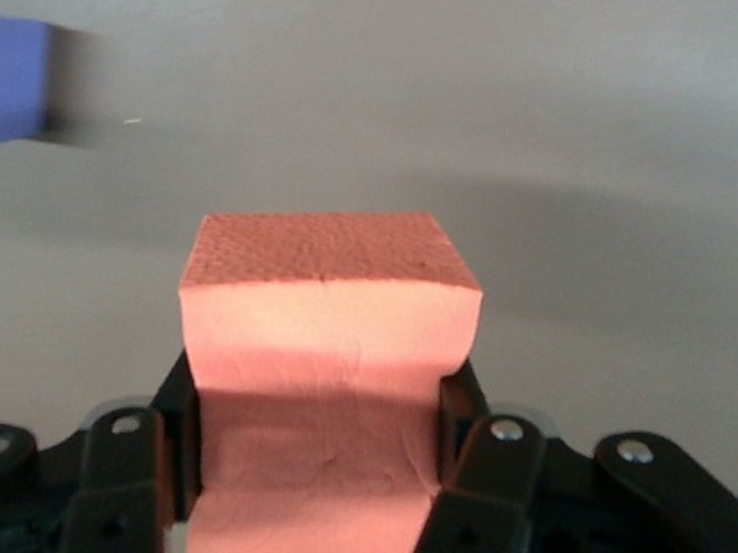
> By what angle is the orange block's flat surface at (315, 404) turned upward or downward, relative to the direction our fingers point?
4 degrees down.
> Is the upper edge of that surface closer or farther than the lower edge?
Closer.
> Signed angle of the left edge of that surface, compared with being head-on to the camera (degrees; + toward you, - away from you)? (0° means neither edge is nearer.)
2
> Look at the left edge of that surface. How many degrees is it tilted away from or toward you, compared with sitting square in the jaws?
6 degrees toward.
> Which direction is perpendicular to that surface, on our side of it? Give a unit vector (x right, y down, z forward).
[0.10, 0.36, -0.93]
